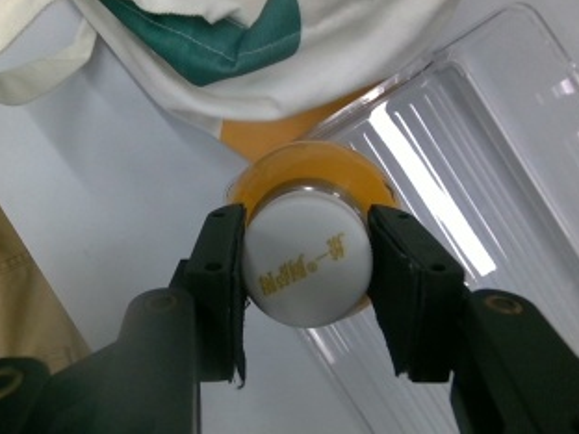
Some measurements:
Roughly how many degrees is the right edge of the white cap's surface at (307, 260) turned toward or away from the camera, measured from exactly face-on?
away by 3 deg
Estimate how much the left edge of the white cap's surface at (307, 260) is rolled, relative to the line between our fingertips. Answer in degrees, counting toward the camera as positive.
-3
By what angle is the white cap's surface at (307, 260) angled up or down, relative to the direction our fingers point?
up by 16 deg
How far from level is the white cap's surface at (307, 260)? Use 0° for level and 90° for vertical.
5 deg
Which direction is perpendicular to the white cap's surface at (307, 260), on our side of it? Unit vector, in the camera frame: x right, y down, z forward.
x=0.01, y=0.05, z=-1.00
